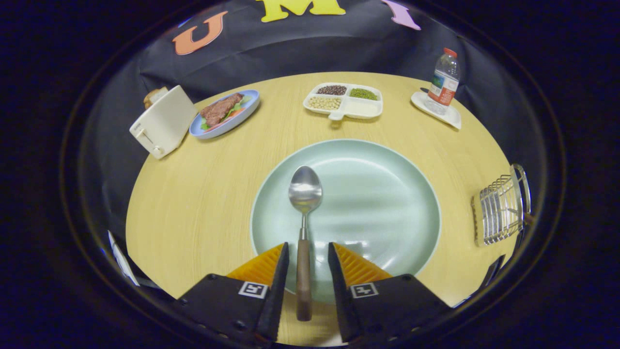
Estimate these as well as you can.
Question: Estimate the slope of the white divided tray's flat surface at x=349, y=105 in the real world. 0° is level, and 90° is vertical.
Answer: 1°

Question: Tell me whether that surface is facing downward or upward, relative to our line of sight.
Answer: upward

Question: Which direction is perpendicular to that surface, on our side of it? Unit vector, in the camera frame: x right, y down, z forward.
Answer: x=-0.10, y=-0.52, z=-0.85

